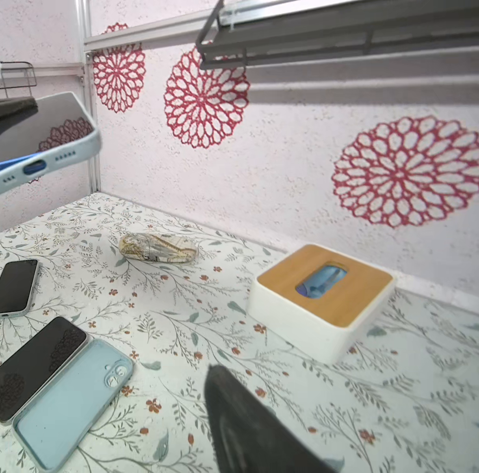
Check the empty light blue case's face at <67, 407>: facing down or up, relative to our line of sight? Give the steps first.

Normal (right, down, forward): (0.14, -0.88, -0.46)
Result: Up.

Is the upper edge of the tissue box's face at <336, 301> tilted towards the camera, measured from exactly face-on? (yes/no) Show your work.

Normal (right, down, forward): (0.15, -0.88, -0.45)
Result: No.

